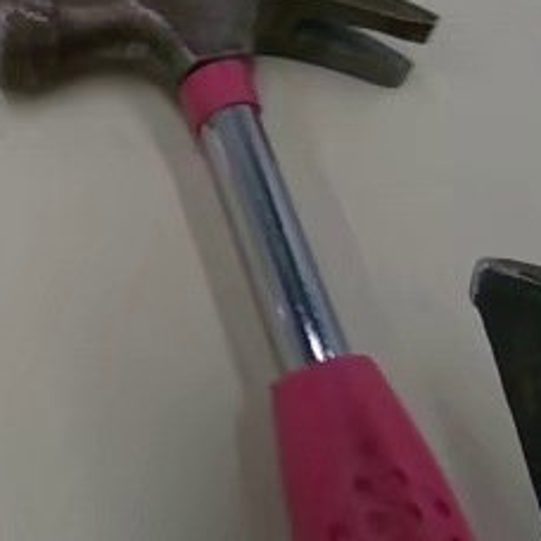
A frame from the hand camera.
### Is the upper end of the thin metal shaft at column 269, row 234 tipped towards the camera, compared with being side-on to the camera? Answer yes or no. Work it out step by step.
Ends: upper column 225, row 109; lower column 314, row 362
Axis, lower to upper (right, down, forward): [-0.30, -0.90, 0.33]
Result: No

